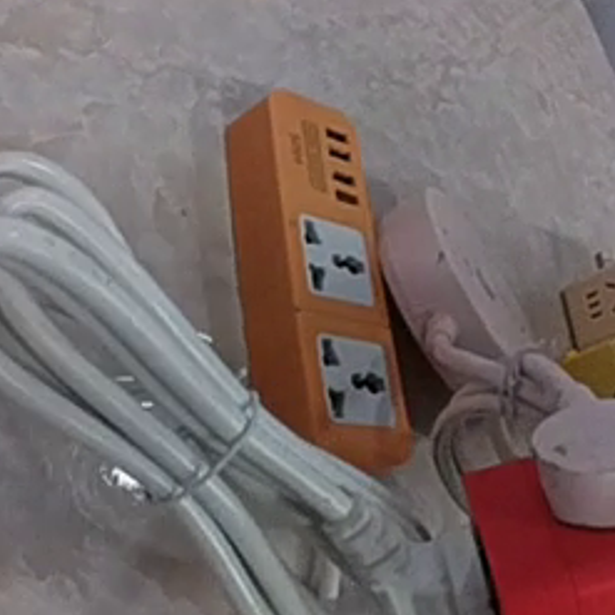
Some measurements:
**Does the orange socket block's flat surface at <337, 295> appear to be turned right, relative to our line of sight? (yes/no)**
Yes

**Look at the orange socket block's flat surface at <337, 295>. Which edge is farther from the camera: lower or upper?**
Upper

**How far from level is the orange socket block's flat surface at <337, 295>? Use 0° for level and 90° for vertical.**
4 deg

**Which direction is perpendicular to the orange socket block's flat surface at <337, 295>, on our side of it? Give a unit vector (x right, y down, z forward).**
x=0.59, y=-0.41, z=-0.70

